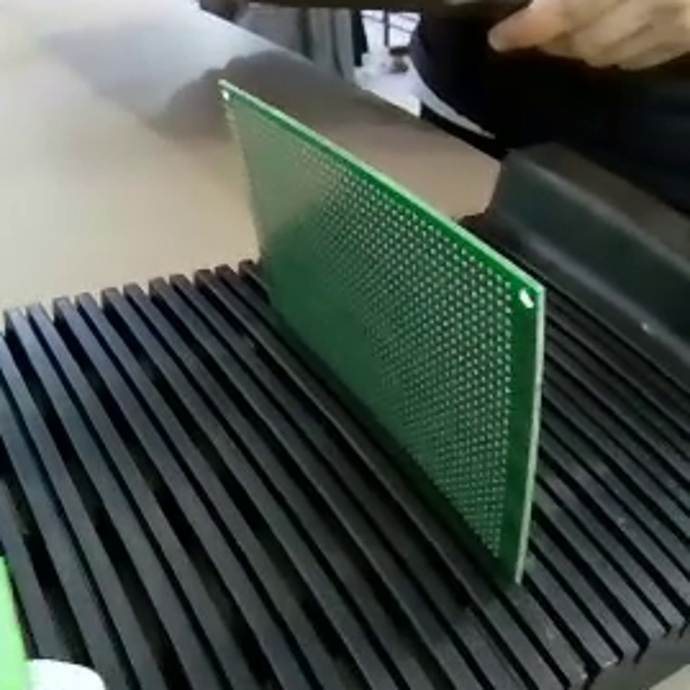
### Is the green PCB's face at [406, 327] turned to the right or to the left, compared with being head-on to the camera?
left

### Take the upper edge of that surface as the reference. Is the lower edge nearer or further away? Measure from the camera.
further away

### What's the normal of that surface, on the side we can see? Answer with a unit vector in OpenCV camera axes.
[-0.85, 0.40, -0.34]

